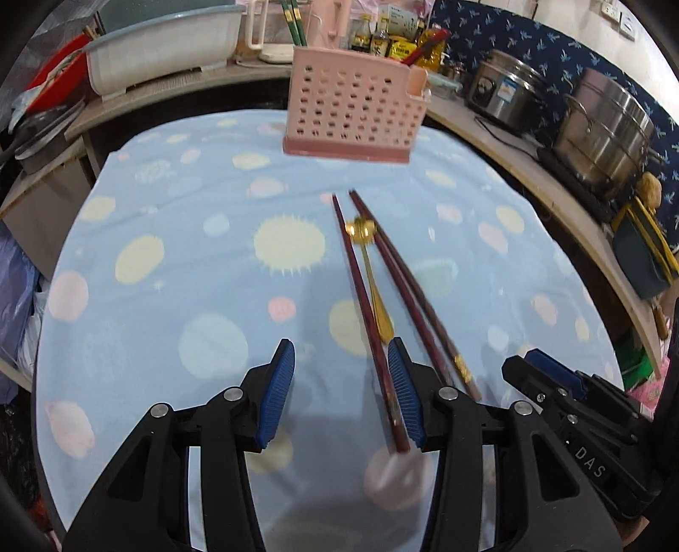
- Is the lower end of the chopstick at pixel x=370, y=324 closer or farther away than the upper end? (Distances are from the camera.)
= Closer
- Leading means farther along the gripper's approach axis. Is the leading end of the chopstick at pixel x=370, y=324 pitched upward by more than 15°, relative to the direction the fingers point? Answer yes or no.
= Yes
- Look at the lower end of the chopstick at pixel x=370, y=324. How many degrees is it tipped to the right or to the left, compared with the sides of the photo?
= 15° right
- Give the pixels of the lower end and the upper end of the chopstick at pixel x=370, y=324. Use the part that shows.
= x=403, y=452 and x=333, y=194
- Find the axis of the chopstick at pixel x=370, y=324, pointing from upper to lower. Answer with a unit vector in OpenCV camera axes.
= (0.19, 0.80, -0.57)
